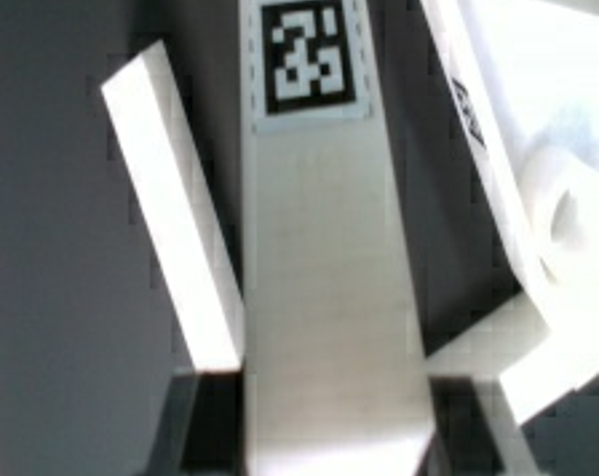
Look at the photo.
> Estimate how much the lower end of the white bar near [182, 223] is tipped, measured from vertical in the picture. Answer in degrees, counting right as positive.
18
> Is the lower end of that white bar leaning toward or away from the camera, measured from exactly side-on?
Away from the camera
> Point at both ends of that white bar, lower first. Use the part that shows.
[232, 374] and [130, 64]
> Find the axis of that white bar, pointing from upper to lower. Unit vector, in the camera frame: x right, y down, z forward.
[0.42, 0.84, 0.34]
